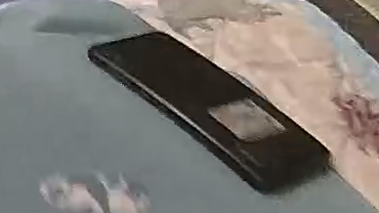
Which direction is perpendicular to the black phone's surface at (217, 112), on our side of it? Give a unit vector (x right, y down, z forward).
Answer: (0.18, -0.86, -0.47)
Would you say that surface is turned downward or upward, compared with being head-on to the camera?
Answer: Up.
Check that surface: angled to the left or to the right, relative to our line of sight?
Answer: Right.
